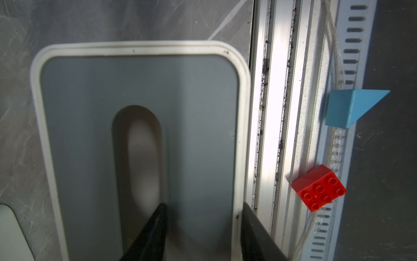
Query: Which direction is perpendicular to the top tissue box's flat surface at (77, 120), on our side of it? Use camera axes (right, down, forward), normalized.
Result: x=-0.05, y=0.15, z=-0.99
